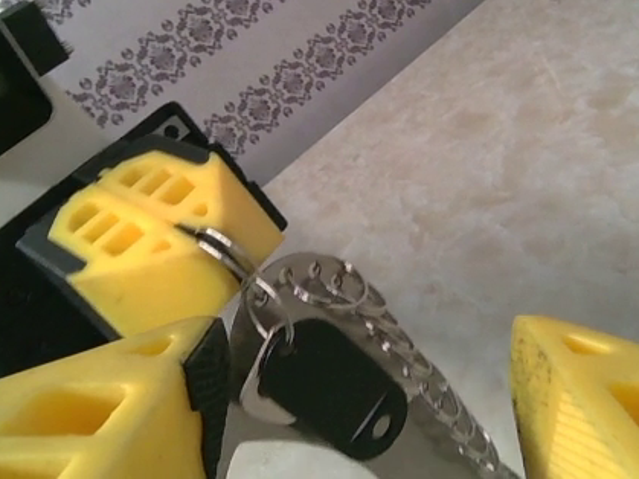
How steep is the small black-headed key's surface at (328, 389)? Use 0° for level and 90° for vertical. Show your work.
Normal (right, down, forward): [0.38, 0.03, -0.93]
Up: [-0.54, -0.67, -0.51]
Result: 76 degrees
